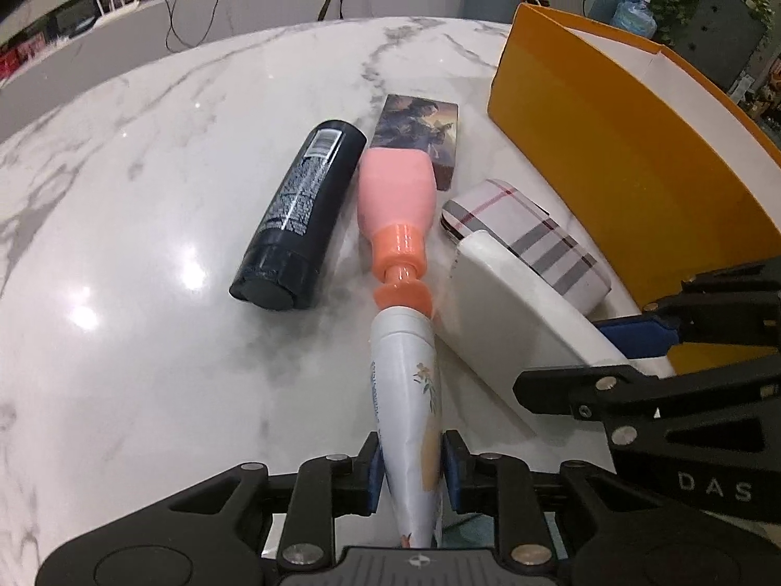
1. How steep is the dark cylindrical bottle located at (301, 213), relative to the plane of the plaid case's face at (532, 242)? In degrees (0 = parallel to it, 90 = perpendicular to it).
1 deg
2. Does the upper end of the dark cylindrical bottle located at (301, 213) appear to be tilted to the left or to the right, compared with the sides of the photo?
to the right
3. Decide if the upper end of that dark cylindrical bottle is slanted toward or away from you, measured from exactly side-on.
away from me
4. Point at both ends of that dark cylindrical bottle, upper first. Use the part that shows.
(344, 121) and (265, 309)
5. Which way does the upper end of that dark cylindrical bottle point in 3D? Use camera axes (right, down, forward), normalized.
x=0.16, y=-0.83, z=0.53
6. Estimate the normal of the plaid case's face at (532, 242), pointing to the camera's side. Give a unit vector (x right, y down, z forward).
x=0.07, y=-0.51, z=-0.85
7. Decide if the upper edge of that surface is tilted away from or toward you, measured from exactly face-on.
away from me
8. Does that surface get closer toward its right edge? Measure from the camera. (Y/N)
N
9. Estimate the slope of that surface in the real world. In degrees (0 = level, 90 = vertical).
1 deg
